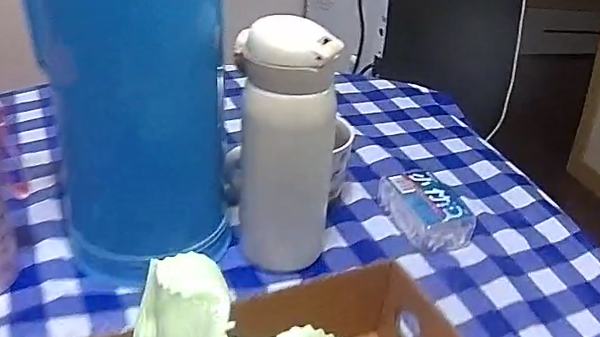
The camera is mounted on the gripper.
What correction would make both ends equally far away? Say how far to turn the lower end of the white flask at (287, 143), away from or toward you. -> Turn it 29 degrees toward me
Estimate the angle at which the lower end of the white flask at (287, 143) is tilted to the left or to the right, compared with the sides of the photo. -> 2 degrees to the left
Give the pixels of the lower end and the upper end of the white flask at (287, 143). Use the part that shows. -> (280, 272) and (290, 15)
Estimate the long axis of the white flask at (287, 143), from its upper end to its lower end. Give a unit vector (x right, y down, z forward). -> [-0.05, 0.86, 0.50]
